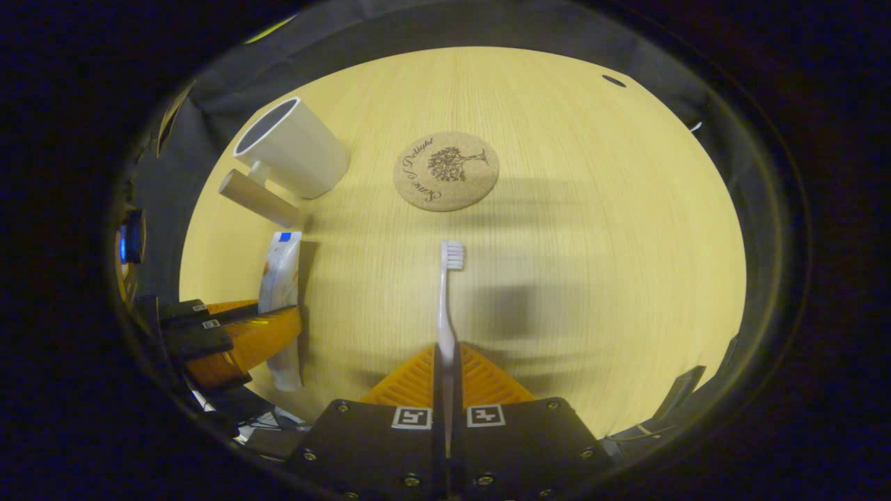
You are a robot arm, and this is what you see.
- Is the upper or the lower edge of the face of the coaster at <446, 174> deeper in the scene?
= The upper edge
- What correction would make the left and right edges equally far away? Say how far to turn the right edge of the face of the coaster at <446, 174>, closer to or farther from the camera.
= Turn it 8 degrees farther from the camera
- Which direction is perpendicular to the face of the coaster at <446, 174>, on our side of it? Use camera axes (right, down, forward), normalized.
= [-0.11, -0.21, -0.97]
